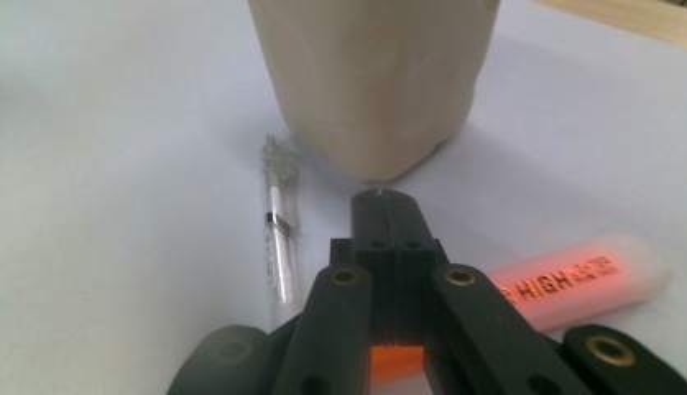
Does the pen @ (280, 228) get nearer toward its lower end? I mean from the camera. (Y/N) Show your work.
Ends: lower (281, 324); upper (280, 135)
Axis, upper to lower (right, down, forward): (0.12, 0.77, -0.63)
Result: Y
